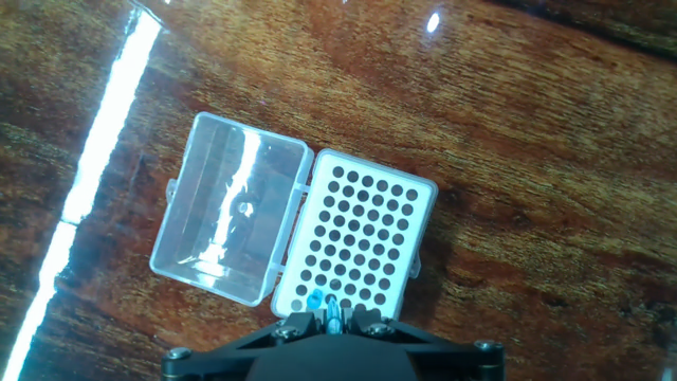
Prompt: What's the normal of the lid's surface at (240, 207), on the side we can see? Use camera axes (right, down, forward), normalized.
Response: (-0.01, -0.01, -1.00)

